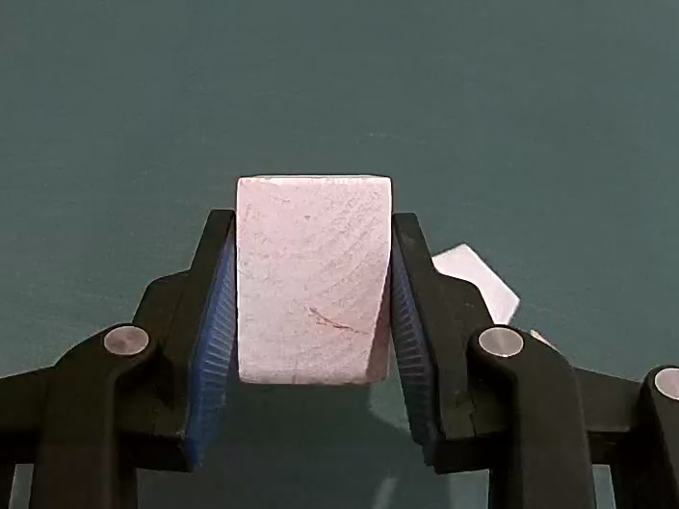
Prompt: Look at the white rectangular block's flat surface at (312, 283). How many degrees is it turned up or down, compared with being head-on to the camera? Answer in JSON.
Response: {"direction": "down", "degrees": 13}

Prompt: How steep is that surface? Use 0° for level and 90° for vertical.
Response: 38 degrees

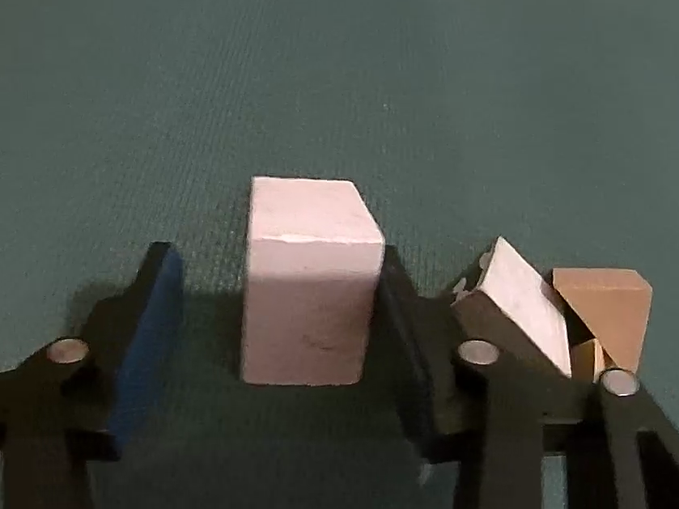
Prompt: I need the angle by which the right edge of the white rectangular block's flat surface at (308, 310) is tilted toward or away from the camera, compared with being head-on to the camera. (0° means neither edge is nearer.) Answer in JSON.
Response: {"direction": "away", "degrees": 6}

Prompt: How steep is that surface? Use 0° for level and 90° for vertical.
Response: 45 degrees

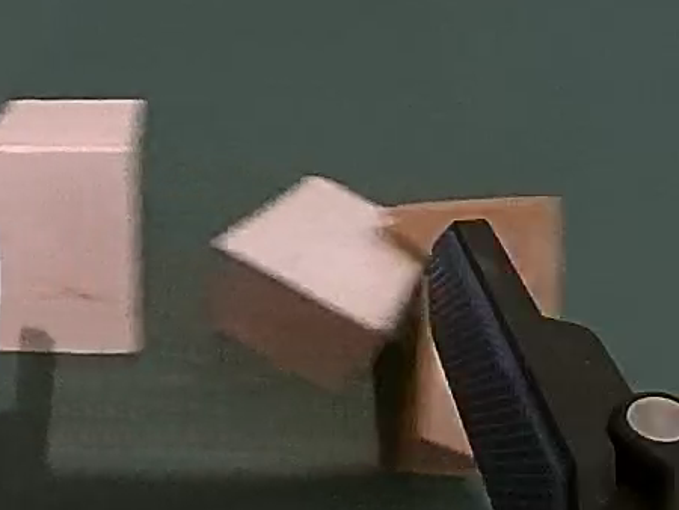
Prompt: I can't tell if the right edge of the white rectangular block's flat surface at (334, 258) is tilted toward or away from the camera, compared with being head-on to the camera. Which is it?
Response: away

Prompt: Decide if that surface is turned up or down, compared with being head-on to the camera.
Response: up

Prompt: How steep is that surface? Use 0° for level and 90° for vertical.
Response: 32 degrees

